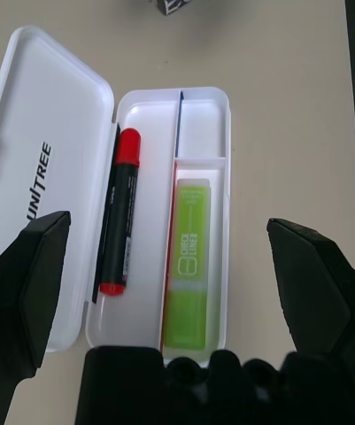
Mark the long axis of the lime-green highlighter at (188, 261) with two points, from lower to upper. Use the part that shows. (186, 349) and (191, 178)
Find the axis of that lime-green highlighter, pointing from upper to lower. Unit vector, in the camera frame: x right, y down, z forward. [-0.04, 0.94, -0.34]
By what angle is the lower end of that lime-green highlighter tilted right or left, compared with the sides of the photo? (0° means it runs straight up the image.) 2° left
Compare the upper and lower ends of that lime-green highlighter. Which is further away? upper
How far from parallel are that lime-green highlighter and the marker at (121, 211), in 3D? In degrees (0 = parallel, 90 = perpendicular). 1°
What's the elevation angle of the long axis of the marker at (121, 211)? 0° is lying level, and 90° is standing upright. 0°
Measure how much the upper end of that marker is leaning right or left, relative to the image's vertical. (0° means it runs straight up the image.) 6° right
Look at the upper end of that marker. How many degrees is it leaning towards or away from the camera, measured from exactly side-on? 21° away
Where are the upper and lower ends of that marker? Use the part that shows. (130, 128) and (112, 295)
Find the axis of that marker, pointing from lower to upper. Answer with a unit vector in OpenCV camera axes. [0.05, -0.93, 0.35]
